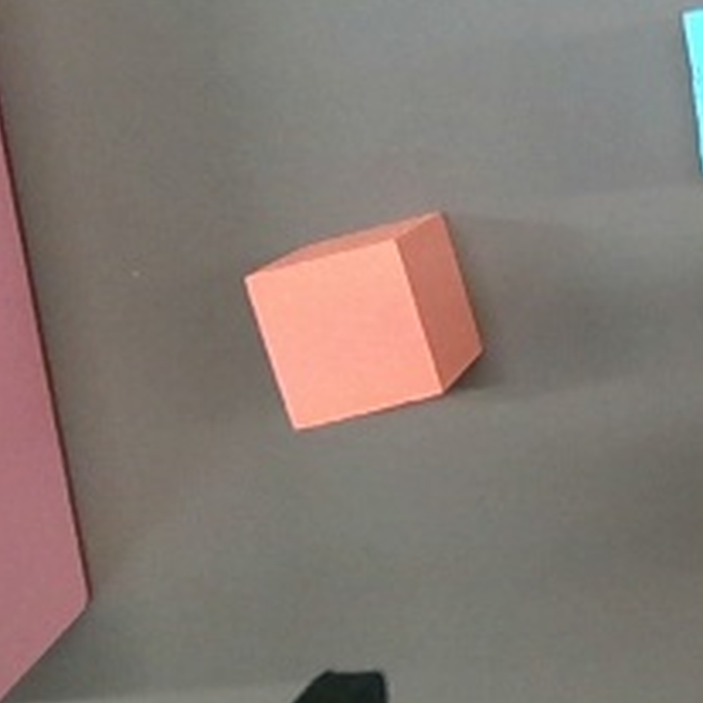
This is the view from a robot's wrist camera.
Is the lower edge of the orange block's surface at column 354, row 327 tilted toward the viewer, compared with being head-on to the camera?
no
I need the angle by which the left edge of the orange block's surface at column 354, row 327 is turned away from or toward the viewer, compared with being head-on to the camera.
17 deg away
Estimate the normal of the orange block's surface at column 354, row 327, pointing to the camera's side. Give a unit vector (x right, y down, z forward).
[-0.29, 0.27, -0.92]
